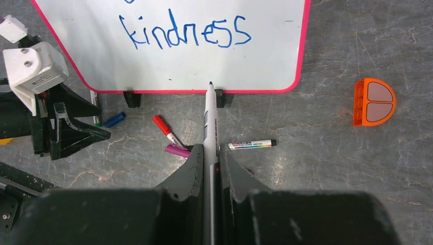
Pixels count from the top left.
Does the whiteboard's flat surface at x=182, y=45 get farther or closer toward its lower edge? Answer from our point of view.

farther

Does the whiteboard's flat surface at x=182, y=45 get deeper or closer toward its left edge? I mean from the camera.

deeper

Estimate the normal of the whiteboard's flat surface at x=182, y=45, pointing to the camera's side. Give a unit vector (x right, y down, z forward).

(-0.19, 0.68, -0.71)

